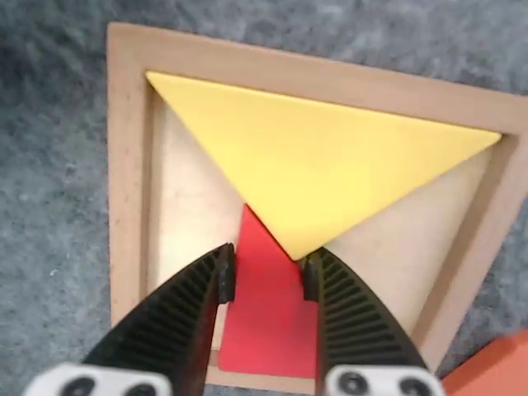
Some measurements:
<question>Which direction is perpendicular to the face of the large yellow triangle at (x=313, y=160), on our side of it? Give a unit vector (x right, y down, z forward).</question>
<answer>(-0.01, 0.41, -0.91)</answer>
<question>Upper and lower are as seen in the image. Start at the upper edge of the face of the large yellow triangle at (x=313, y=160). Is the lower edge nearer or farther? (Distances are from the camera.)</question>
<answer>Farther.</answer>
